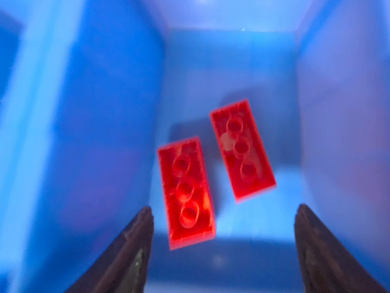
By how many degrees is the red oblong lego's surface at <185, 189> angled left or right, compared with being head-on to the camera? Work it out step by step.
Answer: Normal (right, down, forward): x=-0.10, y=-0.06, z=-0.99
Result: 8 degrees left
